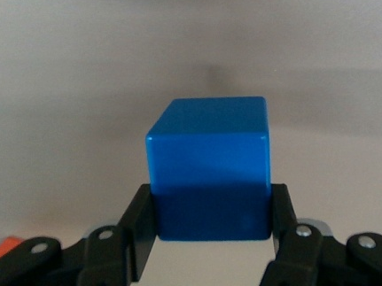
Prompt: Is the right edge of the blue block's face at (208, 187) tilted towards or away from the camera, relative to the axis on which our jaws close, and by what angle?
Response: 5 degrees towards.

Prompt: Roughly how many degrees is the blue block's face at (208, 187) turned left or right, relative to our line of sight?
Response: 9 degrees left.

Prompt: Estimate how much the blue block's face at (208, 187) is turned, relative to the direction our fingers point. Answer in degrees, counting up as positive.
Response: -2

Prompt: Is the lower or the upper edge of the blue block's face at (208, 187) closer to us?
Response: Upper.

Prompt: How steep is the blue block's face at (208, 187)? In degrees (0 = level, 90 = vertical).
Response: 12 degrees.

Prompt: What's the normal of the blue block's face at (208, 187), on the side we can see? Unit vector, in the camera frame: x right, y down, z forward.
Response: [-0.20, 0.34, -0.92]

